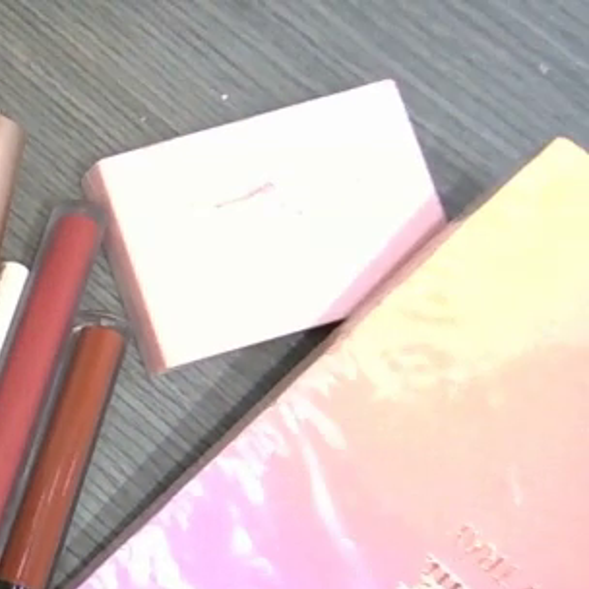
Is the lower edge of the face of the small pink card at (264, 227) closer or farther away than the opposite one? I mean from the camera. closer
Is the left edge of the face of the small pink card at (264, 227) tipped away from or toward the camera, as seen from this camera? toward the camera
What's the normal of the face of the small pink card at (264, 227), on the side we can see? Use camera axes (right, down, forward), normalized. [0.50, -0.27, -0.82]
